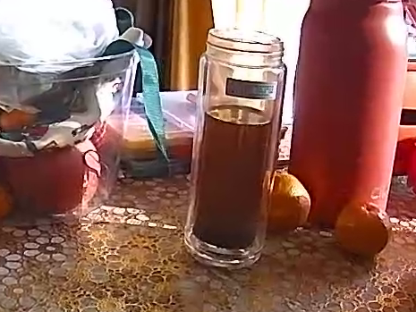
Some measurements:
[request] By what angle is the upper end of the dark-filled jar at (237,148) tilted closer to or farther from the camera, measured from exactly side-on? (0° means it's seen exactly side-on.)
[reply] closer to the camera by 23°
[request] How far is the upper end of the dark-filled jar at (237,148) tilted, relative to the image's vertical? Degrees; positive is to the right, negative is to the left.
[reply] 5
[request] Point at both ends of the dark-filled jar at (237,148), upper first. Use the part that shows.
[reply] (245,29) and (224,268)
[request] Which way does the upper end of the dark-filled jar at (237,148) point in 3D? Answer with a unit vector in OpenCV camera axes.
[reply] (0.07, -0.91, -0.40)
